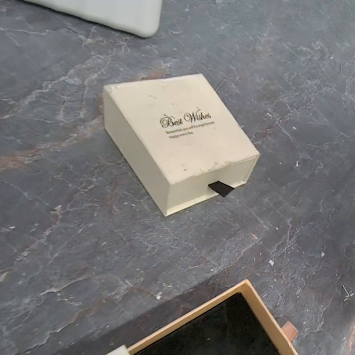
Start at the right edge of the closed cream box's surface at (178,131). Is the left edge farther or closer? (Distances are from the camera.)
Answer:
Closer
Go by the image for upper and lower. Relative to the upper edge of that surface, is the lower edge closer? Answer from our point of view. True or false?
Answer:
True
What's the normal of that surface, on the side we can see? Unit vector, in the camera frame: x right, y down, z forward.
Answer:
[0.18, -0.62, -0.77]
